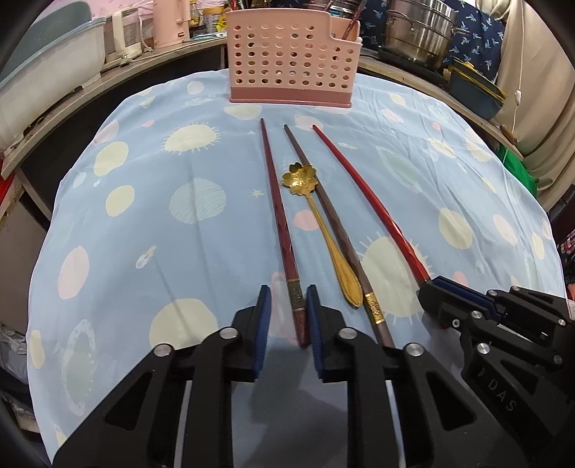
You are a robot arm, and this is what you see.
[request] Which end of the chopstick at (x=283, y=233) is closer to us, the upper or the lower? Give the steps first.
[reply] Ends: upper (x=261, y=118); lower (x=306, y=347)
Axis, lower to upper (right, down, forward): [-0.17, -0.82, 0.54]
Result: The lower end.
